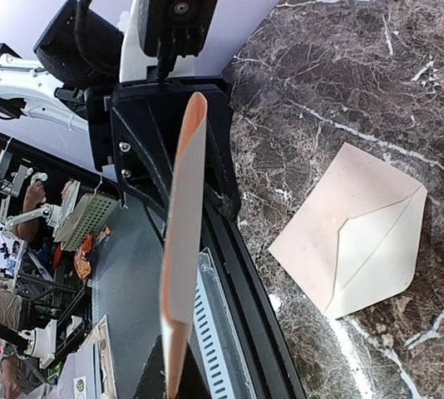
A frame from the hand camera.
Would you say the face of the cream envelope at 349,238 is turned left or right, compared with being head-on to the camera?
left
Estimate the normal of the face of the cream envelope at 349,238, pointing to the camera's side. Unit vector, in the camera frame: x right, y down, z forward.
x=-0.70, y=-0.36, z=-0.62
